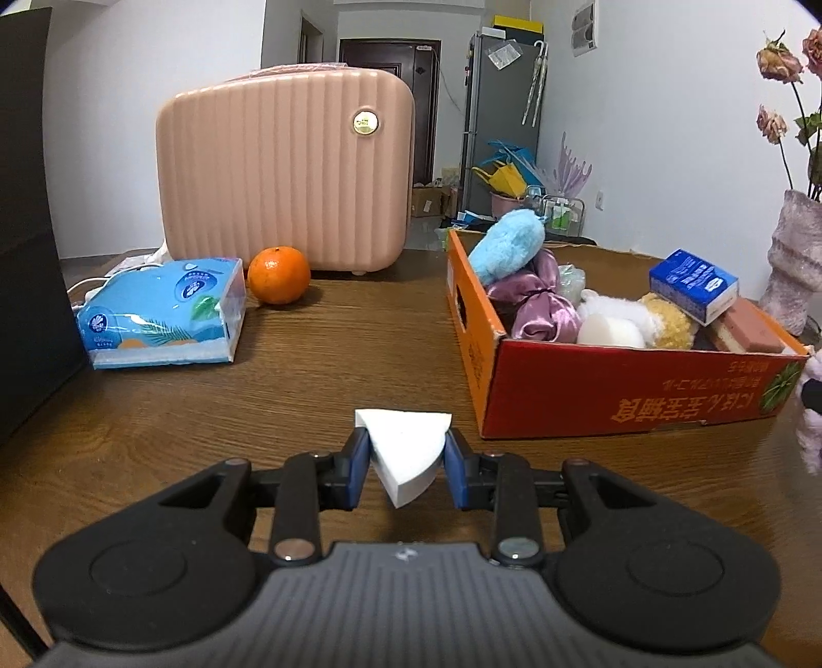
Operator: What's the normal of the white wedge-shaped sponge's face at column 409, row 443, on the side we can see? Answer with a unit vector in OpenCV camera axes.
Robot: [0.05, -0.88, -0.47]
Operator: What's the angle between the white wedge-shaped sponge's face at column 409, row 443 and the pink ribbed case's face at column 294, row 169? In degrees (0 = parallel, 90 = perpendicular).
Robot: 88°
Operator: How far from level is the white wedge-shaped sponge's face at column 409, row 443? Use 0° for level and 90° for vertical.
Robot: 1°
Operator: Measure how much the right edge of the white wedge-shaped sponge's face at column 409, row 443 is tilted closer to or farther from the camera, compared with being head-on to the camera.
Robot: Farther by 4°
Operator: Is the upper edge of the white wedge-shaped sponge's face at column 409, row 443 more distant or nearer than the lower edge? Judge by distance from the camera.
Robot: More distant
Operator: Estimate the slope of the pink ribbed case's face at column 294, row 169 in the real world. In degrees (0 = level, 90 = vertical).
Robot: 90°
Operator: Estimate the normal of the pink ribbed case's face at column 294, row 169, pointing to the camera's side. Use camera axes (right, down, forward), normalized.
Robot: [0.01, 0.49, -0.87]
